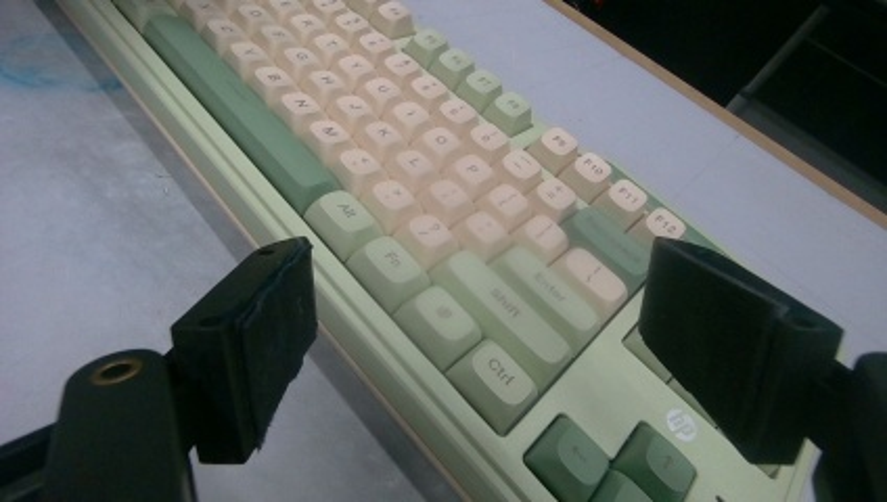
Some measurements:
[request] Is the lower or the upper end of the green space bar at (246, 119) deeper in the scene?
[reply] Upper
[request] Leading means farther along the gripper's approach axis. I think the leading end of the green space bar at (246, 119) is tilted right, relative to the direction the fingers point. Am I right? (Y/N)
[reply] N
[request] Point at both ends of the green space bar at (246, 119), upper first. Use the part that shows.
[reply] (151, 17) and (322, 200)
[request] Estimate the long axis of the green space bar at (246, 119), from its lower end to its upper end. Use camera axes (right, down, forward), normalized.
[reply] (-0.68, -0.67, 0.31)
